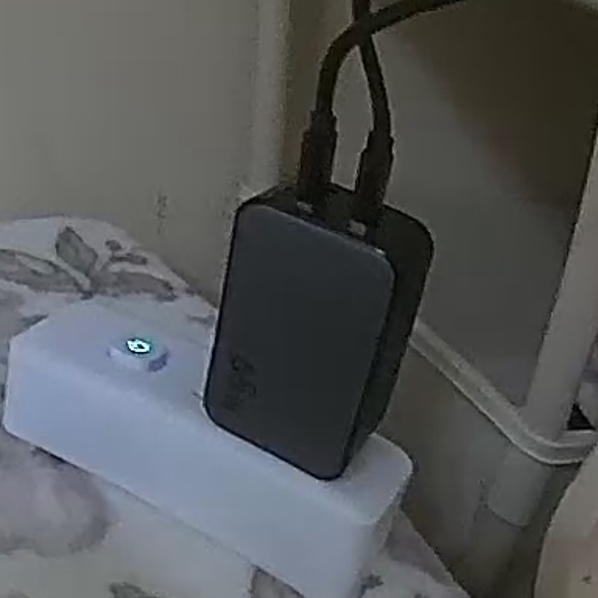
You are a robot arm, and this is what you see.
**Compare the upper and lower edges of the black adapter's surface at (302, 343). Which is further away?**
Lower

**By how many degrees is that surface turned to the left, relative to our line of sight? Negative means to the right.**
20

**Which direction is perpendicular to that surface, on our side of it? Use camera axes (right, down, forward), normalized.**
x=-0.32, y=0.34, z=-0.89

